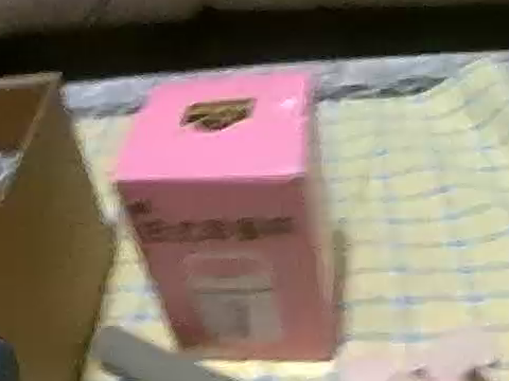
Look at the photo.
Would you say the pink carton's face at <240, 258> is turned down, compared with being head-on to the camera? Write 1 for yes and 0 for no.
1
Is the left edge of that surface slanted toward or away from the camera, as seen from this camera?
Away.
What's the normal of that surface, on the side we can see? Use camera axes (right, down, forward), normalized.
(-0.13, 0.62, -0.77)
